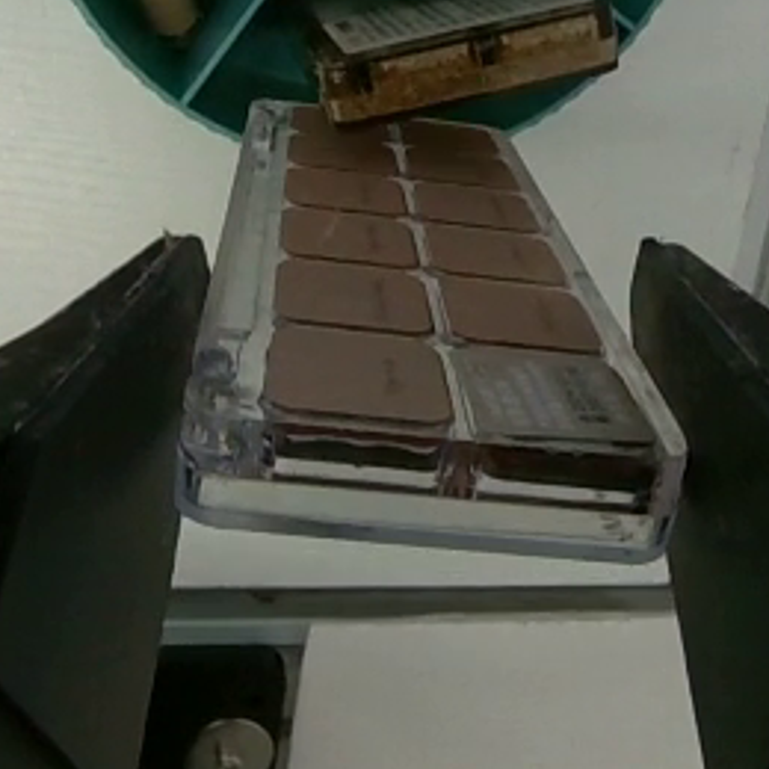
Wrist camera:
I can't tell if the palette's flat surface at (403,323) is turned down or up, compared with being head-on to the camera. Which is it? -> Up.
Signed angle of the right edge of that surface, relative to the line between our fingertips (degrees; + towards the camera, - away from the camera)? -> -8
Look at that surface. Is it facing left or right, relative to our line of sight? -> Right.
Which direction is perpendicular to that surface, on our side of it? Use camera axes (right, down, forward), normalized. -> x=0.12, y=-0.88, z=-0.47
